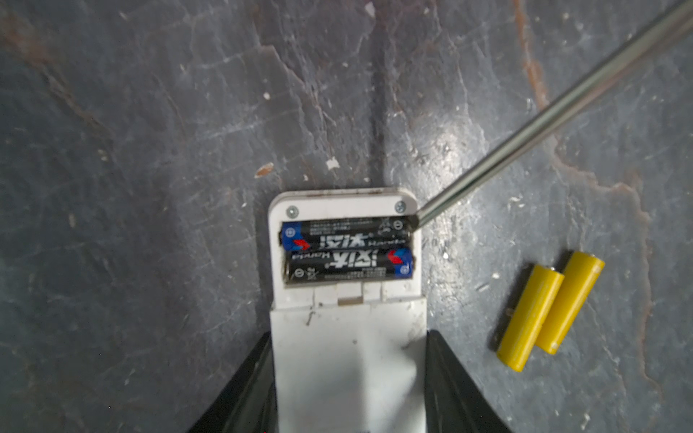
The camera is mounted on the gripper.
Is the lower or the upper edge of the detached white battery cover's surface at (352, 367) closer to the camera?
Upper.
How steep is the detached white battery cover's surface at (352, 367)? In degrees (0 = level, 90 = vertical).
2 degrees.
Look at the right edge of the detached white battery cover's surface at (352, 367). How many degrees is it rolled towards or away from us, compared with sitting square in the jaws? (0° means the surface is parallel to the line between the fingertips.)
Away by 5 degrees.
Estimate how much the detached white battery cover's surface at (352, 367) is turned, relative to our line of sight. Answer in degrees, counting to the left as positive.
-7
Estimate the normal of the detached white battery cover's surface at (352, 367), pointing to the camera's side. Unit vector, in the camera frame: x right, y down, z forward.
(0.08, 0.13, -0.99)
